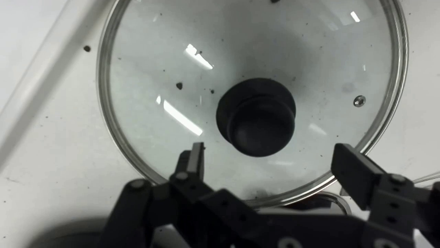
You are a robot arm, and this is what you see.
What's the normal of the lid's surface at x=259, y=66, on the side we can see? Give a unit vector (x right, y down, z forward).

(0.03, 0.47, -0.88)

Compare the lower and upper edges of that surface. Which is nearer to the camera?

upper

